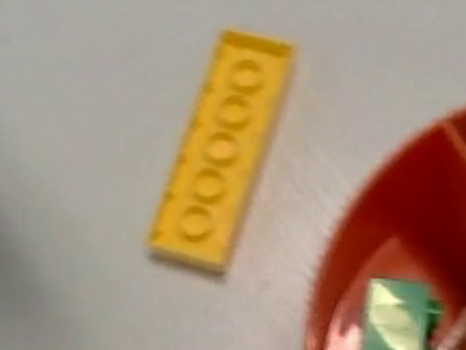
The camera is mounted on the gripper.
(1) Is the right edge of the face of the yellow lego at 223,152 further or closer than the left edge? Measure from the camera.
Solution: Closer
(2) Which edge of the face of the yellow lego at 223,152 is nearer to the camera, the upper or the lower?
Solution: The lower edge
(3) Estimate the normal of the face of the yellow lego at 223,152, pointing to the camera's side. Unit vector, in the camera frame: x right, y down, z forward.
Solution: (-0.12, -0.40, -0.91)
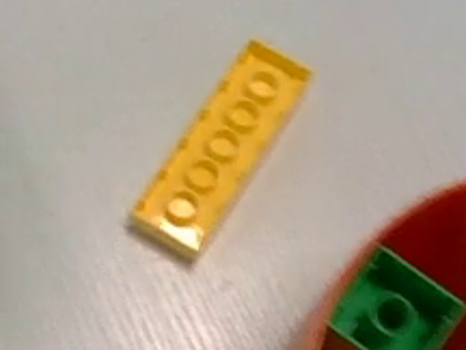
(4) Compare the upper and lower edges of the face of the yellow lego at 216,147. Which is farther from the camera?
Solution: The upper edge
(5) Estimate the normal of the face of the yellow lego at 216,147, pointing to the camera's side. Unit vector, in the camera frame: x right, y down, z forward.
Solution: (0.17, -0.42, -0.89)
